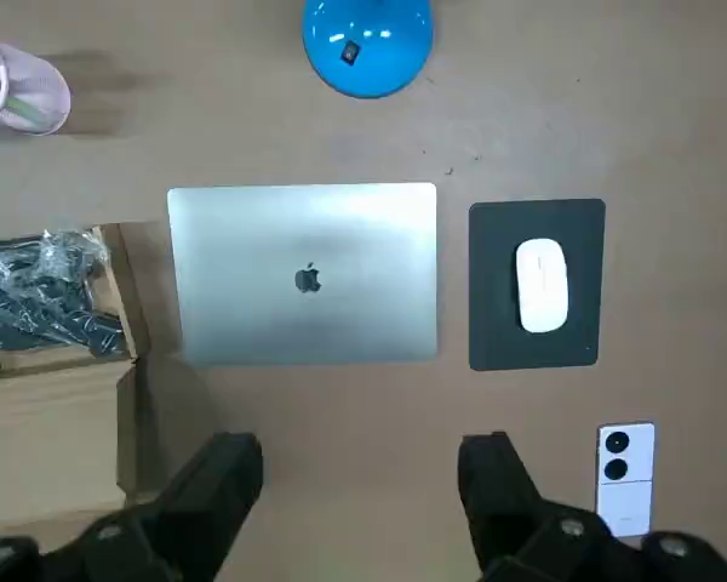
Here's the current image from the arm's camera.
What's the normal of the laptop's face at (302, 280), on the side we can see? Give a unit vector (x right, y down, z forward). [-0.03, 0.20, -0.98]
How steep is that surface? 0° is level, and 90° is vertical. 0 degrees
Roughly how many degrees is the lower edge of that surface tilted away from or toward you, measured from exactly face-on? Away by 10 degrees
